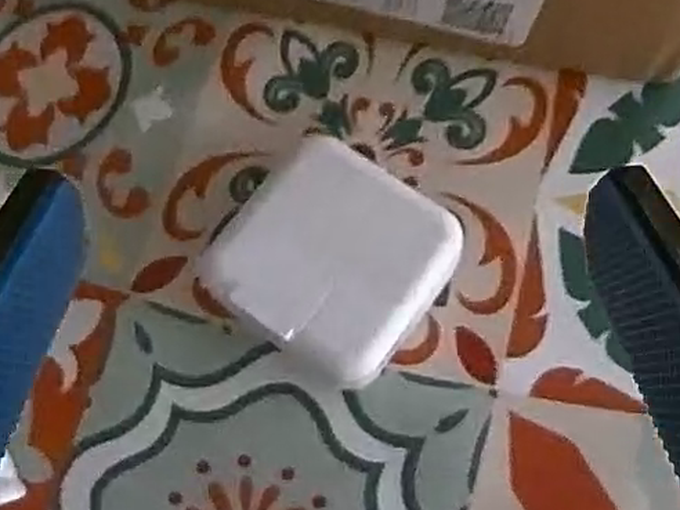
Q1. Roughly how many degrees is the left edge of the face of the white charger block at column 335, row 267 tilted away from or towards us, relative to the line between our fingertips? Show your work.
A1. Normal (right, down, forward): x=0.01, y=-0.23, z=-0.97
Line between the fingertips: x=1.00, y=0.00, z=0.01
Result: 0 degrees

